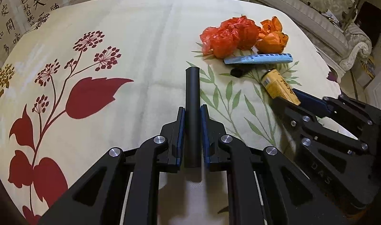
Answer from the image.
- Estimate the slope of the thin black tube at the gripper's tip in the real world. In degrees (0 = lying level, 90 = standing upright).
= 1 degree.
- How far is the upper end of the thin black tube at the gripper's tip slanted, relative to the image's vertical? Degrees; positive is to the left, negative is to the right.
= 0
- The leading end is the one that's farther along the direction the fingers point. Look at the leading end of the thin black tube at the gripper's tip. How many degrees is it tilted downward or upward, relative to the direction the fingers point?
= Up by 37 degrees.
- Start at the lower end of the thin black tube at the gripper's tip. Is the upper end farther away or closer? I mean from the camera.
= Farther away.
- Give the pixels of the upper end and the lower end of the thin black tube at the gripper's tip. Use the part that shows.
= <192, 66> and <192, 167>
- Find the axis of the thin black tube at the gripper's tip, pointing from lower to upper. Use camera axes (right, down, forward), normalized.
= [0.01, -0.92, 0.39]
